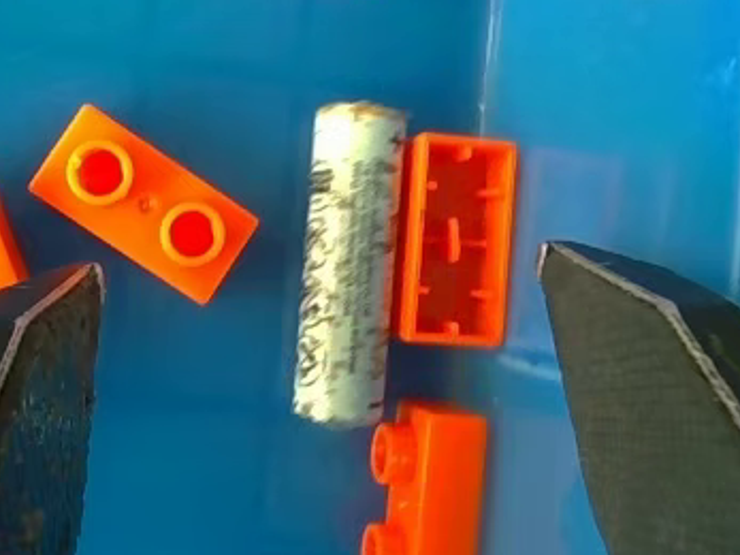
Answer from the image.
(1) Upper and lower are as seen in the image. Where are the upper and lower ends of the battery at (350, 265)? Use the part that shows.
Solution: (362, 102) and (338, 427)
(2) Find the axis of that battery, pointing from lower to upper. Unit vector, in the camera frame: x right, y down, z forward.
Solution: (0.08, -1.00, -0.01)
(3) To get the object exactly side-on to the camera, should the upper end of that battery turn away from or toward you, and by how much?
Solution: 0 deg
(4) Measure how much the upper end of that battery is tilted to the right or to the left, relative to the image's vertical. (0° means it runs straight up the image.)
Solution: to the right by 4 deg
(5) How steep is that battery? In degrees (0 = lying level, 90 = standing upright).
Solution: 1 deg
